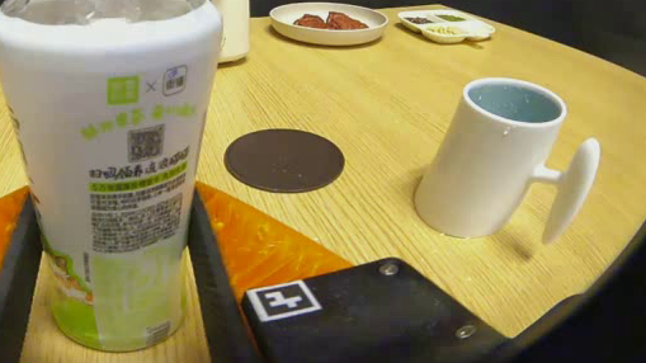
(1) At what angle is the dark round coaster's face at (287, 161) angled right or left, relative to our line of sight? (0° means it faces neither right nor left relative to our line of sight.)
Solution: right by 10 degrees
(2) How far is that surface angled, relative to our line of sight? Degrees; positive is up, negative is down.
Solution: 52
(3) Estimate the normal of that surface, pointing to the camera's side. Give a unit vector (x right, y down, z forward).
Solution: [0.15, -0.75, -0.64]
